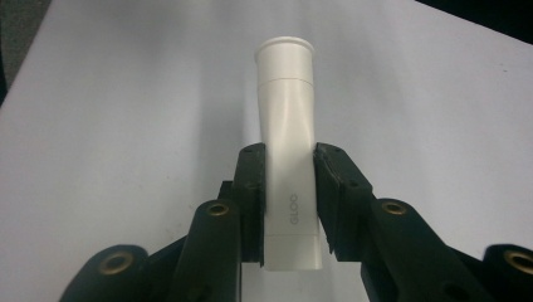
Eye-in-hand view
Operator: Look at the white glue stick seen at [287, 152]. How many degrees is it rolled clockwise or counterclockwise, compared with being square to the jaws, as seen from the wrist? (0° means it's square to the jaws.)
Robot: 2° CCW
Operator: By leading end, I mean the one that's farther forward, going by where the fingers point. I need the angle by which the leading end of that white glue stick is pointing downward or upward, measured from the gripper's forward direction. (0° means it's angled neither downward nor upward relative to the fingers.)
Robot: 56° up
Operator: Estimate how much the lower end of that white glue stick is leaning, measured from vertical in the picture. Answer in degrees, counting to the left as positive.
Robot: -3
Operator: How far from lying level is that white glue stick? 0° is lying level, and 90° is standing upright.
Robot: 8°
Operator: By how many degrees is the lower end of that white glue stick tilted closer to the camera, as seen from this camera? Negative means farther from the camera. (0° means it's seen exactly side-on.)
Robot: 19
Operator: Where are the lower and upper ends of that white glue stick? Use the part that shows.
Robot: [293, 269] and [282, 37]
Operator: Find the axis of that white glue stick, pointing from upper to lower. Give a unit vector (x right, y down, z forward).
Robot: (0.02, 0.96, -0.28)
